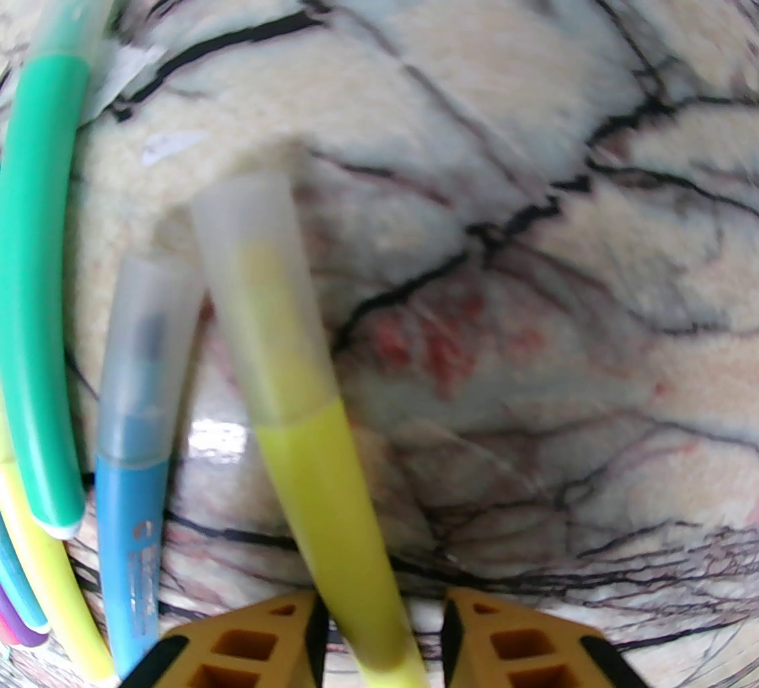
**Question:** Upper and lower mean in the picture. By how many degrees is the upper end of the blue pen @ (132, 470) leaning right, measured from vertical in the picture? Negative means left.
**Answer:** 4

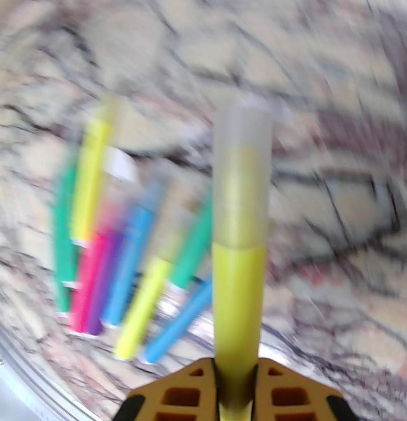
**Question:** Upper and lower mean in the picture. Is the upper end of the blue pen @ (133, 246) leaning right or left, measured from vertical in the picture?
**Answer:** Right.

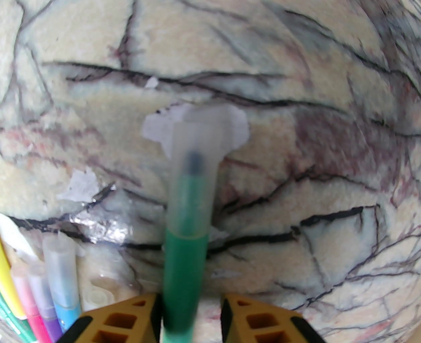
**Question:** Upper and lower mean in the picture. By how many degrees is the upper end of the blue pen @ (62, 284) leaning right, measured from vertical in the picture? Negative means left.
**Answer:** -8

